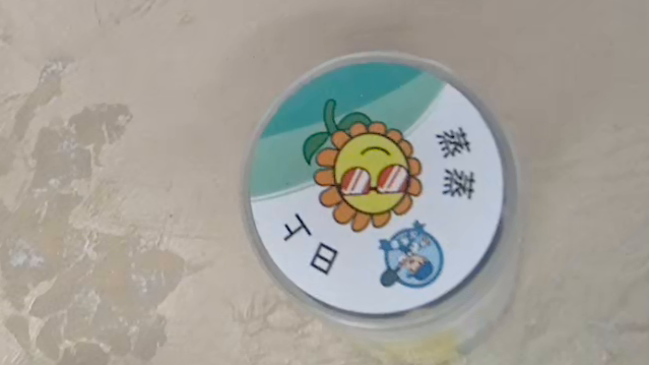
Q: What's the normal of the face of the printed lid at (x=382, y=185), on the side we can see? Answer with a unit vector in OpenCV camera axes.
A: x=-0.21, y=-0.32, z=-0.92
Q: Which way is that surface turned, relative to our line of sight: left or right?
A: left
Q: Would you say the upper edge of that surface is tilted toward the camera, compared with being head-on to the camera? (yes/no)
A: no
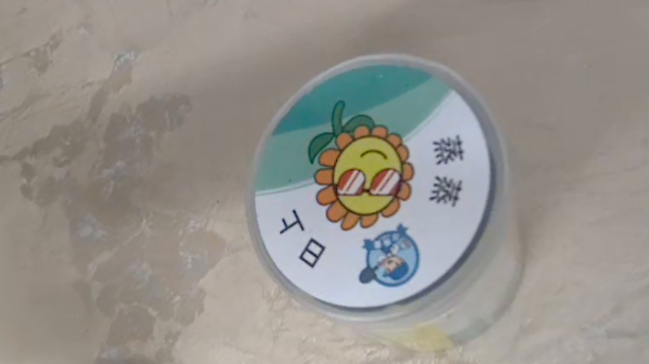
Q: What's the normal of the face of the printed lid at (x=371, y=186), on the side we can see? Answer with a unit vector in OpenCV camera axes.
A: x=-0.35, y=-0.33, z=-0.88
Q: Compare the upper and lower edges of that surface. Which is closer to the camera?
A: lower
